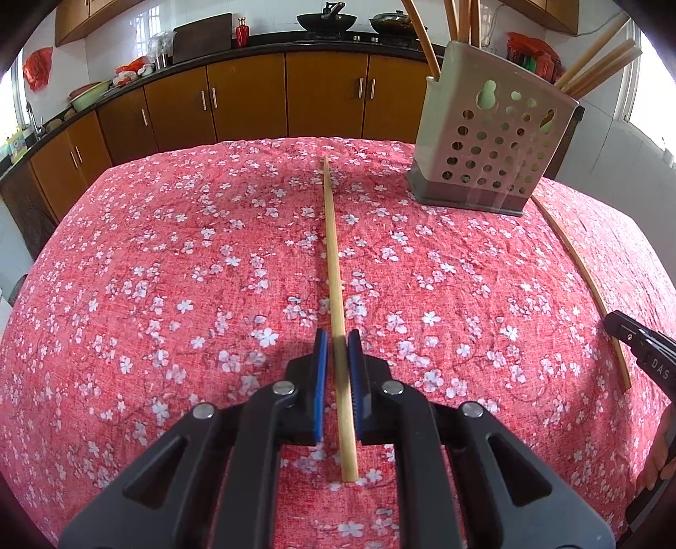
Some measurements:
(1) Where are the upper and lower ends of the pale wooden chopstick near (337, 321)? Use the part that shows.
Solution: (325, 157) and (350, 482)
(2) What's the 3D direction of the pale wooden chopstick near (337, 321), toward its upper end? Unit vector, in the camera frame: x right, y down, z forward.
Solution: [-0.07, -0.78, 0.62]
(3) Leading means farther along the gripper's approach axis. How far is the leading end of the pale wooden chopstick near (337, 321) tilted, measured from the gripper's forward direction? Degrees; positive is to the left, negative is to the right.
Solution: 4
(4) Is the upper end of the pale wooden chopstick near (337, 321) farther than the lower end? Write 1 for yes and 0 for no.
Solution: 1
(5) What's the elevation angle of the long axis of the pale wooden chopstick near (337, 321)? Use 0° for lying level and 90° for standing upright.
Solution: 0°.
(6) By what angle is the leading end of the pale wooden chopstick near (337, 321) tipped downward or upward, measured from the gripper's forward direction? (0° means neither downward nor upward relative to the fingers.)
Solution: 36° up.
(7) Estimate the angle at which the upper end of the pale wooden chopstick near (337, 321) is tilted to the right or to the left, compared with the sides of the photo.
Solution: 4° left.
